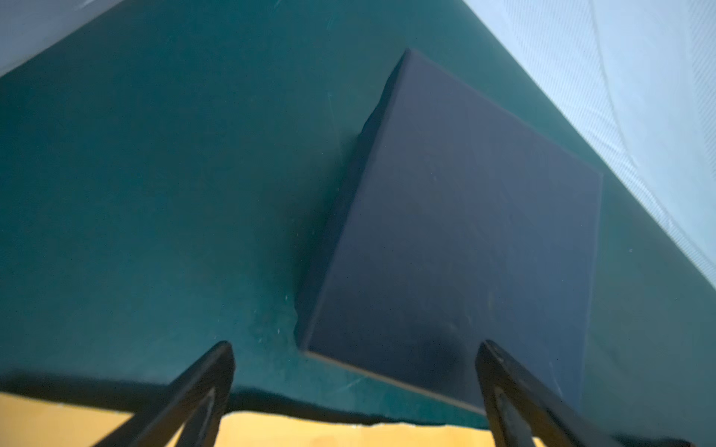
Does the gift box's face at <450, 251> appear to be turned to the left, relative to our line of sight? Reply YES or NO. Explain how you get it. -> Normal (right, down, forward): [0.29, -0.16, -0.94]
Result: NO
